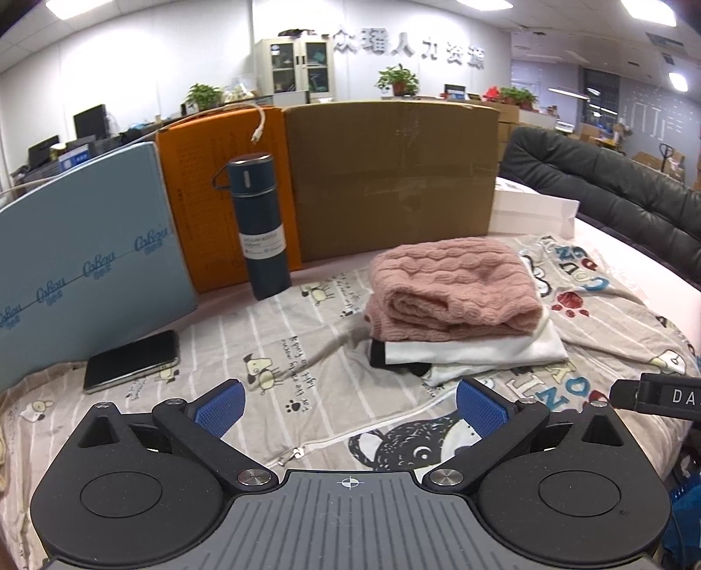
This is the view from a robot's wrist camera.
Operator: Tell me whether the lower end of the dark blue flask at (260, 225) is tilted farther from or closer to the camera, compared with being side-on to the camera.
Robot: farther from the camera
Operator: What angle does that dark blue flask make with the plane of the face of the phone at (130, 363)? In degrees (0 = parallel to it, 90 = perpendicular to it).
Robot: 89 degrees
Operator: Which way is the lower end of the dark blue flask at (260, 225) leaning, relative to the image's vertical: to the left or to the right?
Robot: to the right
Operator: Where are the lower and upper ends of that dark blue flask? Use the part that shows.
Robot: (273, 297) and (250, 154)
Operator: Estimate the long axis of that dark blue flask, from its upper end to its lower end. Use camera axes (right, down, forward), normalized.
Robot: x=0.03, y=0.84, z=0.55
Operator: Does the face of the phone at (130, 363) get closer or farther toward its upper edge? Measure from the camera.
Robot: farther
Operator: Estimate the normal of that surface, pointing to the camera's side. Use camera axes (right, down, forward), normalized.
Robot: x=-0.01, y=-0.85, z=-0.53
